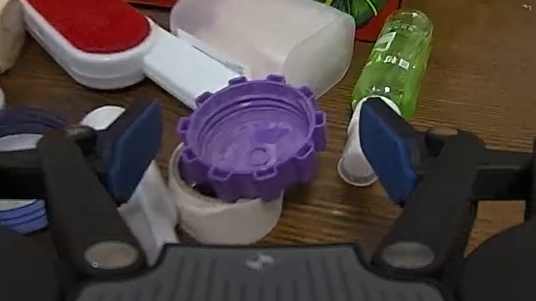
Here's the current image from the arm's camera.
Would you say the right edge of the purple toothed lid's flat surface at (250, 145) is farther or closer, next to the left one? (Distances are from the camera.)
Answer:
closer
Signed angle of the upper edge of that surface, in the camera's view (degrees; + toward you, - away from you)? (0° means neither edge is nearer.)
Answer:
-47
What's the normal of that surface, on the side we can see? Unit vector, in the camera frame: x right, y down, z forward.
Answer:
(-0.15, -0.72, -0.68)
